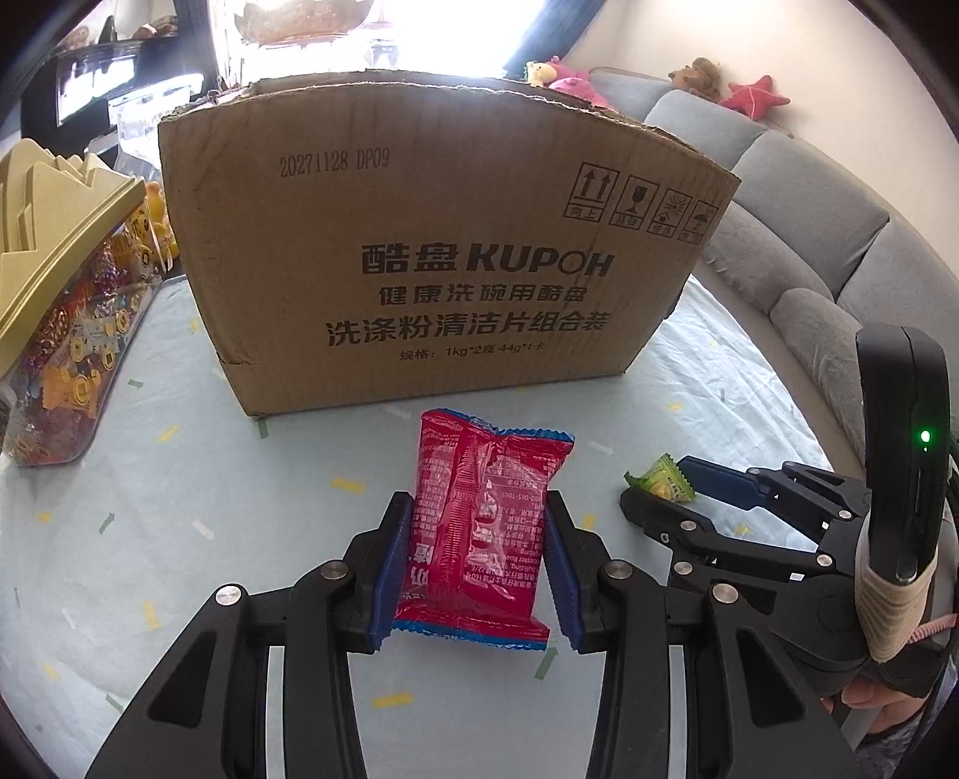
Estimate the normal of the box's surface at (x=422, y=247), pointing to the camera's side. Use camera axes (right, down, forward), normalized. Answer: x=0.26, y=0.79, z=-0.55
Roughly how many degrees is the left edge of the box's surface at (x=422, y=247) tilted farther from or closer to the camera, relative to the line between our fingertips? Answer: closer to the camera by 15 deg
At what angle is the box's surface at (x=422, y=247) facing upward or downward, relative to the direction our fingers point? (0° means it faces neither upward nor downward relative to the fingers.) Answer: downward by 42 deg
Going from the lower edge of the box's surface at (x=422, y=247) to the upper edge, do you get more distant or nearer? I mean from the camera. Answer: nearer
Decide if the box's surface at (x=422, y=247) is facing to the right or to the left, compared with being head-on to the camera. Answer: to the right
